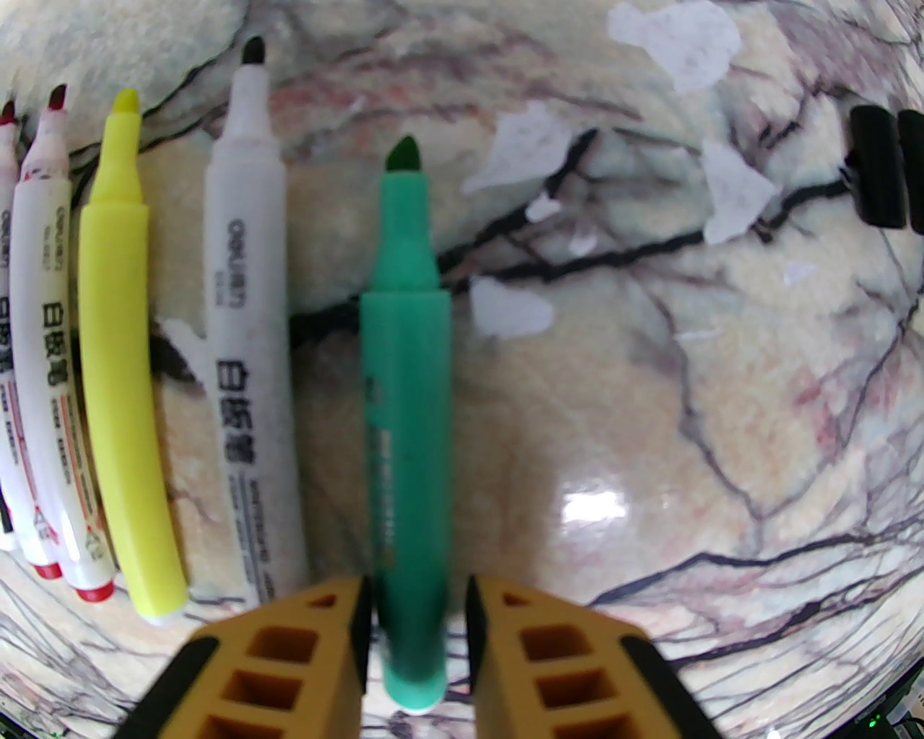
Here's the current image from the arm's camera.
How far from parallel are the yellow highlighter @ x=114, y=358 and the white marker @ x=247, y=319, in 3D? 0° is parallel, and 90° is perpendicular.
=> 3°.
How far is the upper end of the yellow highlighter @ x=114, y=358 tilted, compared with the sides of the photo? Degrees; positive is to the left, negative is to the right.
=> 4
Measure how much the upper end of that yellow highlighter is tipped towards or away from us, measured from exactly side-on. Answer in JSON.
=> {"direction": "towards", "degrees": 13}
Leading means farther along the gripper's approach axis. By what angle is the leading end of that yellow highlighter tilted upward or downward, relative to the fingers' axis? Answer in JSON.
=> {"direction": "up", "degrees": 73}
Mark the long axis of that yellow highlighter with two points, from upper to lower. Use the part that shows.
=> x=130, y=89 and x=167, y=623
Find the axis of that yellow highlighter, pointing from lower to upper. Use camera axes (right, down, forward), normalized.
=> (0.05, -0.98, -0.19)
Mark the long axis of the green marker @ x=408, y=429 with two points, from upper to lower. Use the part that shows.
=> x=402, y=136 and x=418, y=712
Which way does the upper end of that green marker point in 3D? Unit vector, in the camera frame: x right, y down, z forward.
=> (-0.01, -0.98, -0.18)
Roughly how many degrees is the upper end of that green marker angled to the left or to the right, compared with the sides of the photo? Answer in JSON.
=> {"direction": "left", "degrees": 2}
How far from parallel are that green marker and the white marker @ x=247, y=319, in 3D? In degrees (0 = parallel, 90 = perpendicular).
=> 0°.
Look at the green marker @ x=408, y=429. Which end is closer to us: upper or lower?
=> Upper.
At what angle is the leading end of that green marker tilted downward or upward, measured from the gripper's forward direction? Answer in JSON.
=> {"direction": "up", "degrees": 71}
